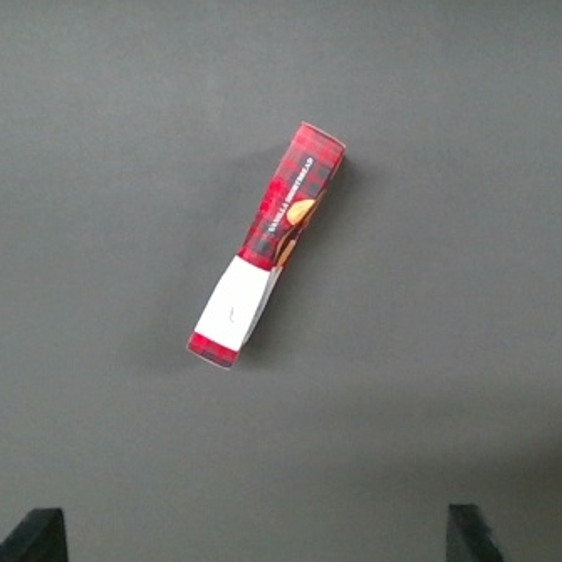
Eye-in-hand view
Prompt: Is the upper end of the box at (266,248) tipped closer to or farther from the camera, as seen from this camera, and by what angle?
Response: 4 degrees closer

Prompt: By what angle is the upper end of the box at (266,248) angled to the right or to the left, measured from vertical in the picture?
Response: 27 degrees right

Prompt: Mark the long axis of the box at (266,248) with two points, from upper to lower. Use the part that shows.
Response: (325,132) and (207,361)

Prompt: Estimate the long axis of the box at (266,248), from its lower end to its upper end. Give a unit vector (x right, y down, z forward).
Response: x=0.46, y=-0.88, z=-0.10

